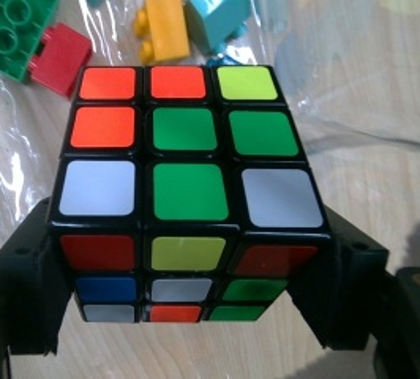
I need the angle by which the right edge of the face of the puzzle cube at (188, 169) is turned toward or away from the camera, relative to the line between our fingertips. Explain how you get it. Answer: Normal (right, down, forward): x=0.17, y=-0.53, z=-0.83
Line between the fingertips: x=0.98, y=0.01, z=0.19
Result: away from the camera by 1°
